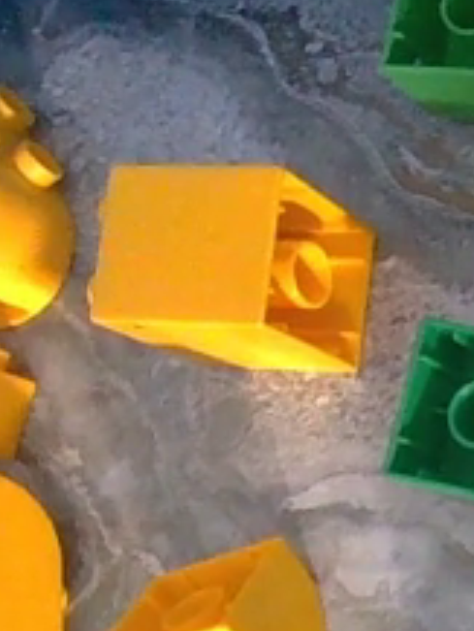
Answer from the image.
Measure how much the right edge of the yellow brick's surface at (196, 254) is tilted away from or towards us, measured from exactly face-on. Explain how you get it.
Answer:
Normal (right, down, forward): [-0.60, -0.28, -0.75]
Result: towards us by 40°
